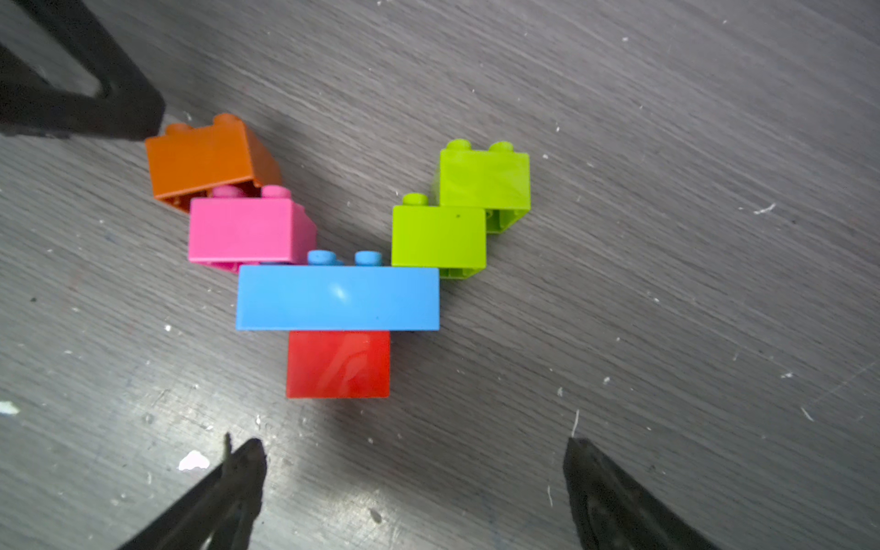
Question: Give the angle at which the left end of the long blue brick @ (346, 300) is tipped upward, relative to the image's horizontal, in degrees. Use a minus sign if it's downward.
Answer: 1

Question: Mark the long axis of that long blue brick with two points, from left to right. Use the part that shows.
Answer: (237, 298) and (439, 301)

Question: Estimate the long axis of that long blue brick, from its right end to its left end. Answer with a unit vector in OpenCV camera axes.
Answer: (-0.99, -0.02, -0.10)

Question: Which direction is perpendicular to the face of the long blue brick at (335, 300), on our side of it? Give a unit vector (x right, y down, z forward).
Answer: (0.10, -0.11, -0.99)

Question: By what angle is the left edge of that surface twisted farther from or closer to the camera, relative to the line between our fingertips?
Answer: Closer by 4 deg

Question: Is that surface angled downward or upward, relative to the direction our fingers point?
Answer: Up

